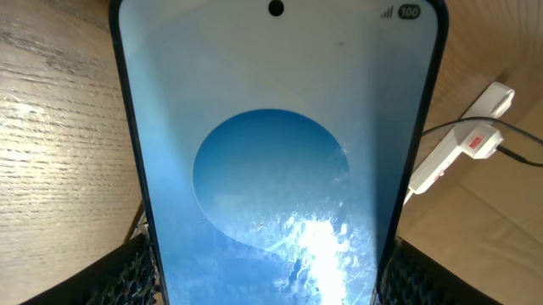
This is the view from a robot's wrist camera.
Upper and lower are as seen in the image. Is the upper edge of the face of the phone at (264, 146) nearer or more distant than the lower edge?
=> Nearer.
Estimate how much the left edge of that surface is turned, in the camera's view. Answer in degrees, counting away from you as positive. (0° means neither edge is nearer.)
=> 4
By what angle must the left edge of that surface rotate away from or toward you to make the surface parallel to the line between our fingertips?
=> Turn it 2° toward me.
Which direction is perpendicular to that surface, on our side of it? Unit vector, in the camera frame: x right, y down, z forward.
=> (-0.04, 0.40, -0.92)
